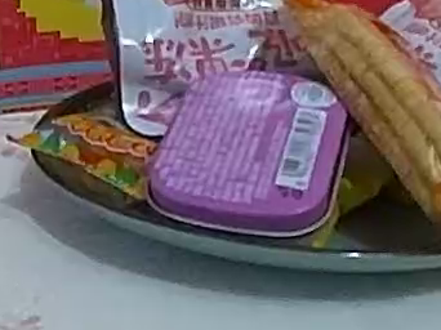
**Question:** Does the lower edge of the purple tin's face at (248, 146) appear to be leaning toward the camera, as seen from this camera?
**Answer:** Yes

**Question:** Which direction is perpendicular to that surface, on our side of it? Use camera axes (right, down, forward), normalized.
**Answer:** (-0.05, -0.71, -0.71)

